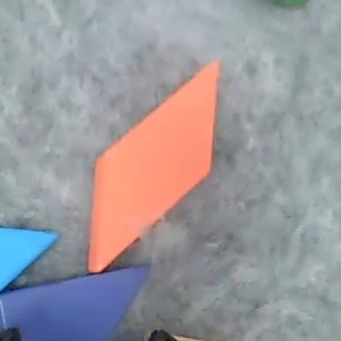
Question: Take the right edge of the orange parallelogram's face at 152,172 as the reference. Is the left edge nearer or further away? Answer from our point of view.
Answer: nearer

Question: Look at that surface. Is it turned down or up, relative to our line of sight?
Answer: up

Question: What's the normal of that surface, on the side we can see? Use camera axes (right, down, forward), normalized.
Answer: x=0.43, y=-0.17, z=-0.89

